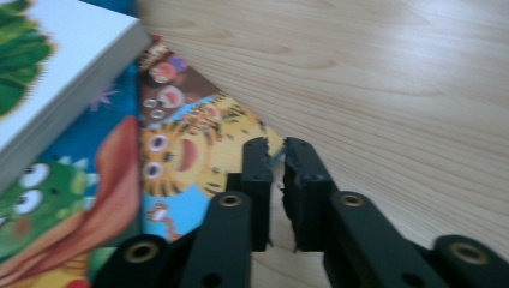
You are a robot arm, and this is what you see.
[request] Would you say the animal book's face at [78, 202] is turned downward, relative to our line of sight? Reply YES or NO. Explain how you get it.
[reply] Normal (right, down, forward): x=-0.11, y=-0.49, z=-0.87
Result: NO
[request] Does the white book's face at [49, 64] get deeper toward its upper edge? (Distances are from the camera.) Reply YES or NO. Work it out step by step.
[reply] Normal (right, down, forward): x=-0.11, y=-0.48, z=-0.87
Result: YES
